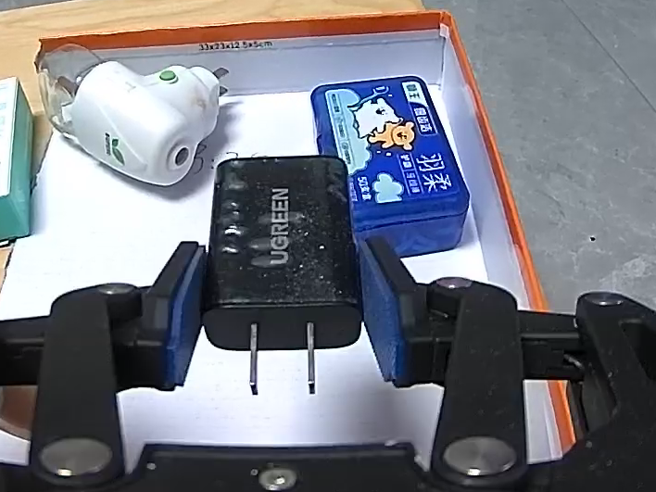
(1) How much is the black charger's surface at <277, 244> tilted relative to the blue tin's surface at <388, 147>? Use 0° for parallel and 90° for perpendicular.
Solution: 2 degrees
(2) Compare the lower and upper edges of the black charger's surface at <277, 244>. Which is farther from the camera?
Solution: Upper
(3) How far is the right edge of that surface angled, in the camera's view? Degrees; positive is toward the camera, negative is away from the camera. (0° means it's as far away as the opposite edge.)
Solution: 4
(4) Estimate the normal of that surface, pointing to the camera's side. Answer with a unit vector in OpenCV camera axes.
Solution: x=-0.01, y=-0.64, z=-0.77
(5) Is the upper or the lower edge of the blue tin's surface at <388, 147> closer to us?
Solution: Lower
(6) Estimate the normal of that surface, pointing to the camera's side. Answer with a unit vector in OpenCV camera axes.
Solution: x=-0.02, y=-0.62, z=-0.79
